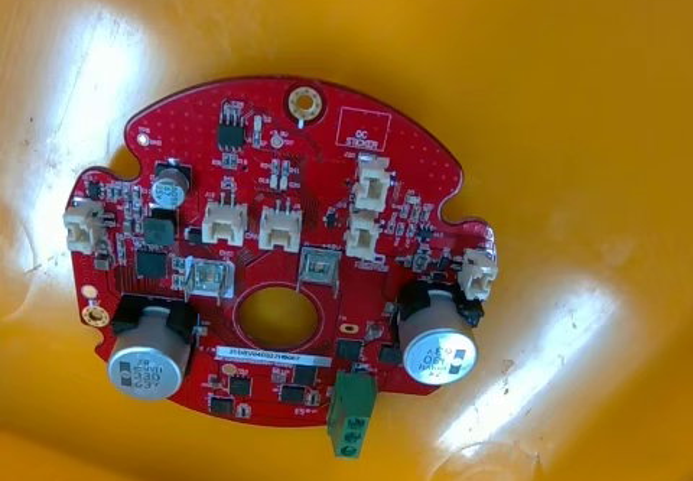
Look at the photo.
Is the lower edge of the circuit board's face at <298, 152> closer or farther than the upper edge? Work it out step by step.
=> Normal (right, down, forward): (0.04, 0.49, -0.87)
Result: farther
